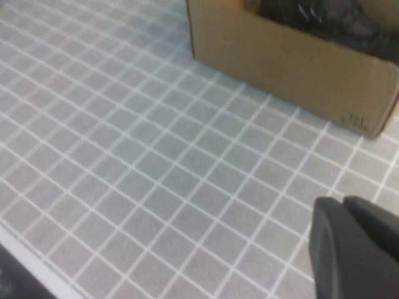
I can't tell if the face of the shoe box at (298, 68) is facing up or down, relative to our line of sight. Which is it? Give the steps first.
Normal (right, down, forward): (-0.60, 0.67, -0.43)
Result: Down.
